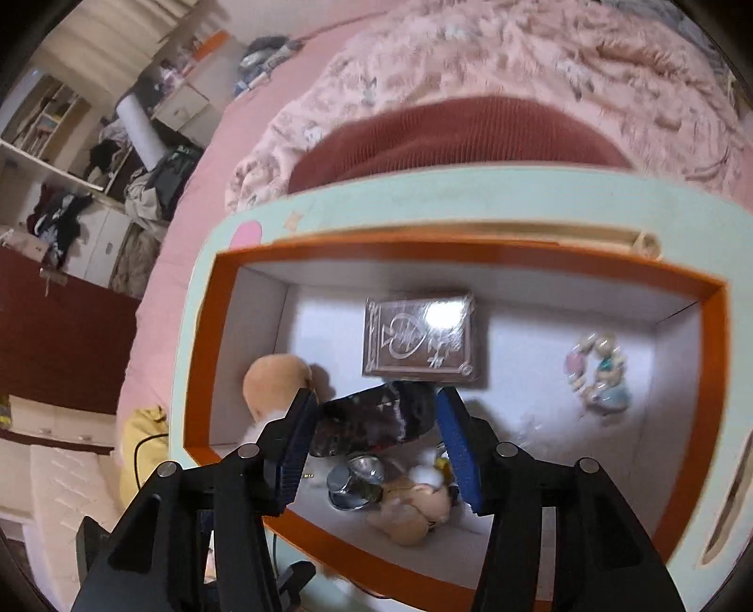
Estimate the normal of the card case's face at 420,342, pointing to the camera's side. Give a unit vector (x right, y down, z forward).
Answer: [-0.51, -0.27, -0.82]
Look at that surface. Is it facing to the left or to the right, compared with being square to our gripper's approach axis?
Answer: left
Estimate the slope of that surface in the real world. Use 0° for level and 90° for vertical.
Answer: 4 degrees
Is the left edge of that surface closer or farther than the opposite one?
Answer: farther
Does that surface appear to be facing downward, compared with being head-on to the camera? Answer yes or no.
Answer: no
